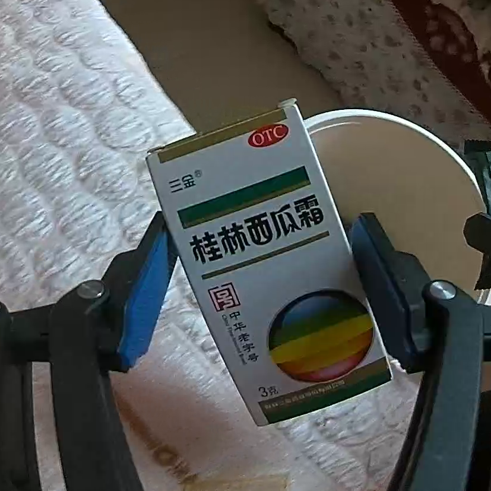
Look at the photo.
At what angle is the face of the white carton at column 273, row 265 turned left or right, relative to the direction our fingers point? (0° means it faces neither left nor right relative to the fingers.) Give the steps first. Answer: Normal (right, down, forward): x=-0.02, y=0.08, z=-1.00
Fingers: x=0.03, y=-0.56, z=0.83
Result: Right by 1 degree
